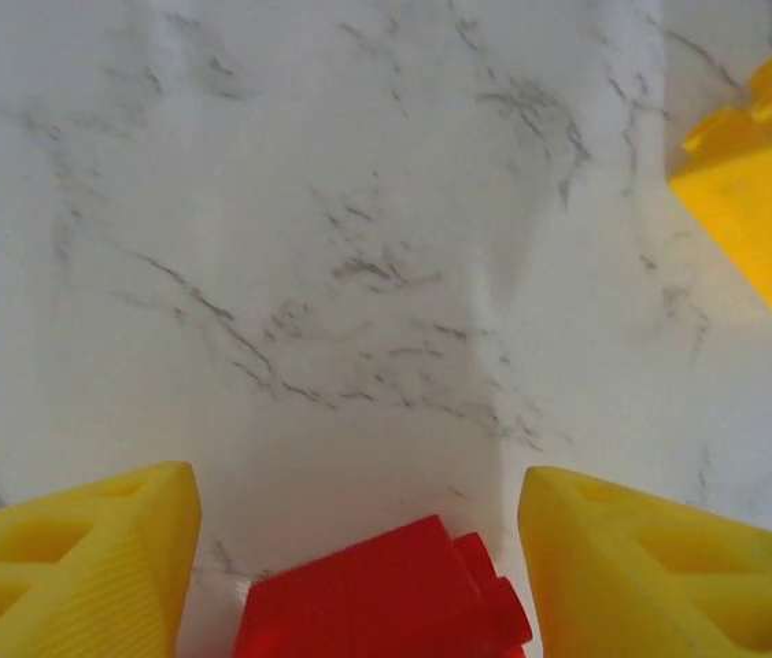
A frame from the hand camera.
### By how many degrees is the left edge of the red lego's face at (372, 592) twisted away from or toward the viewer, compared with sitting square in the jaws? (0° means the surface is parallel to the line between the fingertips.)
19 degrees away

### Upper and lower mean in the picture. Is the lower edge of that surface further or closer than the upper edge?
closer

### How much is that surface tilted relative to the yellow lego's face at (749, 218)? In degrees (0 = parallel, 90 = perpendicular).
66 degrees

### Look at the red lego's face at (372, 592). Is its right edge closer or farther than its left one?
closer

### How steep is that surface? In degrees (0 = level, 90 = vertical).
88 degrees

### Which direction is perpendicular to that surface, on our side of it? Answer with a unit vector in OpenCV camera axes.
[-0.32, -0.94, -0.12]

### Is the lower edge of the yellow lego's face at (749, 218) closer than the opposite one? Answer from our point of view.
nope

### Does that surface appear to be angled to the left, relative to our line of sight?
yep

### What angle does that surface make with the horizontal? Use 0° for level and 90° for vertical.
90 degrees

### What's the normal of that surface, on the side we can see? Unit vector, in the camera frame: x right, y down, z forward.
[-0.73, 0.68, -0.03]

